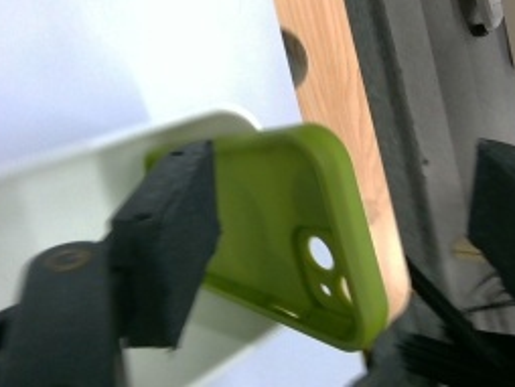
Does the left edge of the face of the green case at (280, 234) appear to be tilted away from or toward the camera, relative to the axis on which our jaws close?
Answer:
away
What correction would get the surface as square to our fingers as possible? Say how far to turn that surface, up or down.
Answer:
turn it up by 11 degrees
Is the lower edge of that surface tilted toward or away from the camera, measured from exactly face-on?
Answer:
away
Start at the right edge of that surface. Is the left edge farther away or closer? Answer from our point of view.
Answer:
farther away
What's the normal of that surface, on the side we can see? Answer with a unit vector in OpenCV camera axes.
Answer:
x=-0.76, y=0.40, z=-0.52
